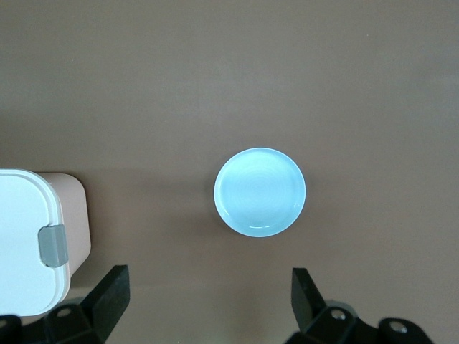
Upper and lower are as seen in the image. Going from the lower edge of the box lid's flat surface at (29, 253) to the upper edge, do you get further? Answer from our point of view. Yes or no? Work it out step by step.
Normal (right, down, forward): [0.02, 0.15, -0.99]
Result: no
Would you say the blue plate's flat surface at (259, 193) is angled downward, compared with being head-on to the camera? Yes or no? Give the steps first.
Normal (right, down, forward): [0.02, 0.15, -0.99]
Result: yes
